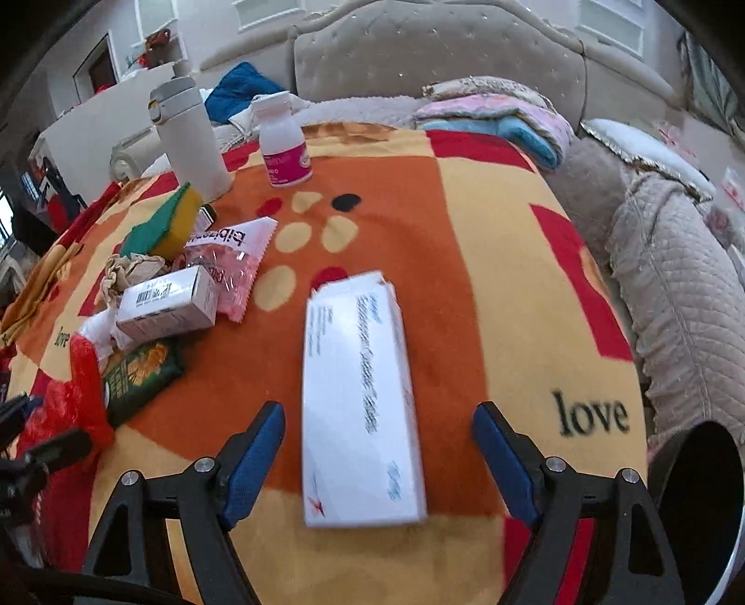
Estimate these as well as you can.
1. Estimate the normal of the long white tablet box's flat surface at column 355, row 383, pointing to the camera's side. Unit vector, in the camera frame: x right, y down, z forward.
(-0.25, -0.65, -0.72)
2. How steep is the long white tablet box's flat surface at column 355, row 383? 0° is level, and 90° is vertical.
10°.
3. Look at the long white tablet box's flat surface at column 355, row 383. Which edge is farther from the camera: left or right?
Left.
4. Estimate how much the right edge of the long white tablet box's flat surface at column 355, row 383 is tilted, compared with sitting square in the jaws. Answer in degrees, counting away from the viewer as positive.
-14
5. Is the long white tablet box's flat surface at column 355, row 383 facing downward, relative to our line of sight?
No.
